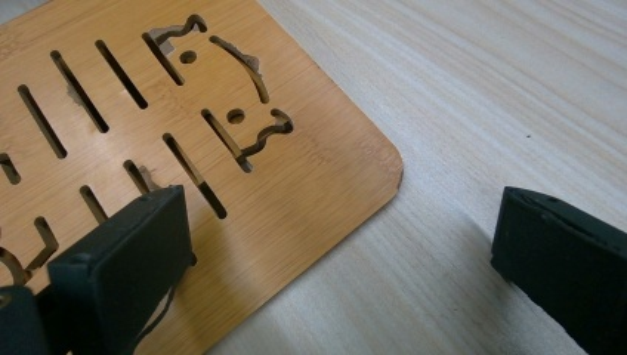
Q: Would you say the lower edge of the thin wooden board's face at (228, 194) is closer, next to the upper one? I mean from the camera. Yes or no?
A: Yes.
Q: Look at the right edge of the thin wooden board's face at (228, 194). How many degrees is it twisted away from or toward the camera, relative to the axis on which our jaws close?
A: Away by 1°.
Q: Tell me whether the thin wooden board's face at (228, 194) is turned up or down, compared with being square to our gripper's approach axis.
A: Up.
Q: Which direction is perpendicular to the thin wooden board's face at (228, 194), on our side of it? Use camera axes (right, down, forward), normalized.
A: x=0.02, y=-0.30, z=-0.95
